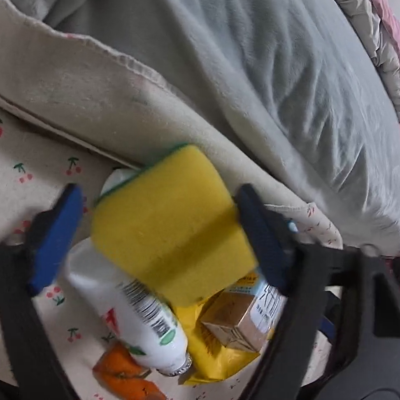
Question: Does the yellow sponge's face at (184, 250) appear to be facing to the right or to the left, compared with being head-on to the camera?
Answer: Right.

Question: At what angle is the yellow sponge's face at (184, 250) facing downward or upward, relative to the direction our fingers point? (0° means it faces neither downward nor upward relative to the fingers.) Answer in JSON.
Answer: {"direction": "down", "degrees": 2}

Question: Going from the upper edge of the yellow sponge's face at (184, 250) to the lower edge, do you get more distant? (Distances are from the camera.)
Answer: Yes.

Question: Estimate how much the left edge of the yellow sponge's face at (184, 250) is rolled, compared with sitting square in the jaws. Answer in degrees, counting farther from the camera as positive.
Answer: -11

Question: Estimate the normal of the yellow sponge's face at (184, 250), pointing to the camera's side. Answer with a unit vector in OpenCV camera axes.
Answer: x=0.34, y=0.55, z=-0.77

